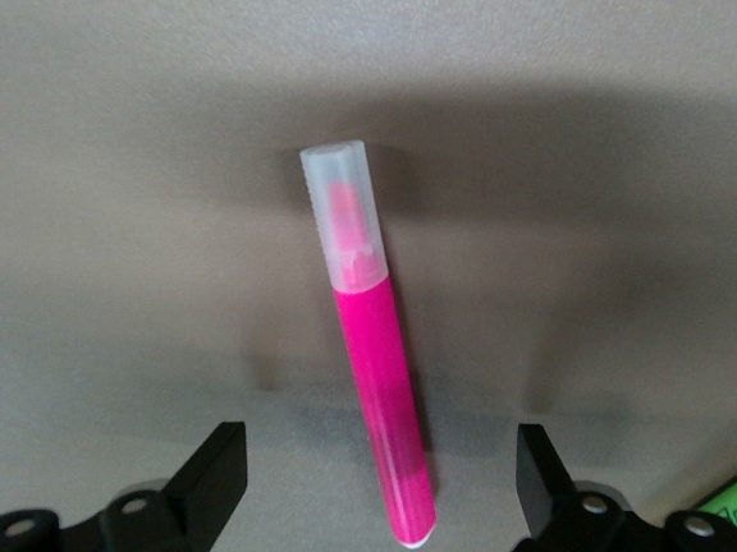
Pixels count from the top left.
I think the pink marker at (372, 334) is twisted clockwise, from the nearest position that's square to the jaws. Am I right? No
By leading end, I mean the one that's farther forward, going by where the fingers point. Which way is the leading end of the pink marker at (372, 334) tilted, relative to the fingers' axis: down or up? Down
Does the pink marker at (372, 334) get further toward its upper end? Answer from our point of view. No
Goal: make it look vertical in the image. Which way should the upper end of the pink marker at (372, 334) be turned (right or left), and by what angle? Turn it 12° right
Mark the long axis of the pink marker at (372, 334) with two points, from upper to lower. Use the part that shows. (330, 144) and (418, 546)
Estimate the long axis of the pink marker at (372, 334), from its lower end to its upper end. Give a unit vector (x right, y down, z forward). x=-0.19, y=-0.90, z=-0.39
